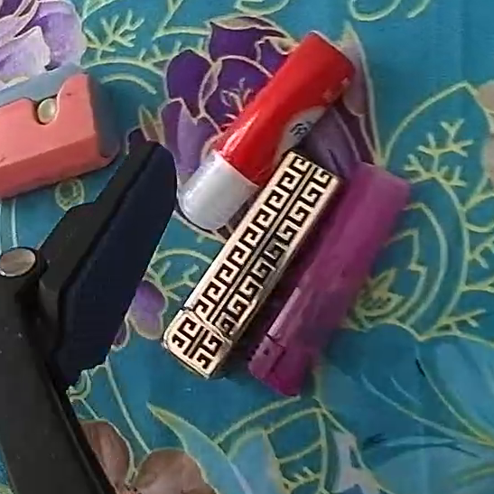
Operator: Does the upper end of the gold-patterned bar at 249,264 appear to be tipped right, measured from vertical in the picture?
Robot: yep
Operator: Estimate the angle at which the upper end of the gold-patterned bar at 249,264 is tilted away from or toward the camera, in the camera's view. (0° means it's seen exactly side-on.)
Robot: 5° toward the camera
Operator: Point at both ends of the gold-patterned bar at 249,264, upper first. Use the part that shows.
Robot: 316,163 and 181,363
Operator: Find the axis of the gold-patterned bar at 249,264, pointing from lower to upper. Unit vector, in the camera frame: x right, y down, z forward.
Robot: [0.55, -0.83, -0.06]
